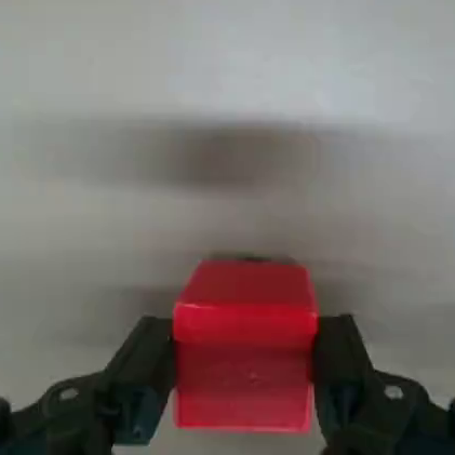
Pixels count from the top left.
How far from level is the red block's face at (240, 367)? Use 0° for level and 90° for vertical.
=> 2°
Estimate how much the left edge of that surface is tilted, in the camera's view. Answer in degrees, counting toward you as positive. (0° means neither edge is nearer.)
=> -6
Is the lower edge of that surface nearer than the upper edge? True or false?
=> false
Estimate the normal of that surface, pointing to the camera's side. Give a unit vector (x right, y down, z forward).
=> (-0.13, 0.25, -0.96)
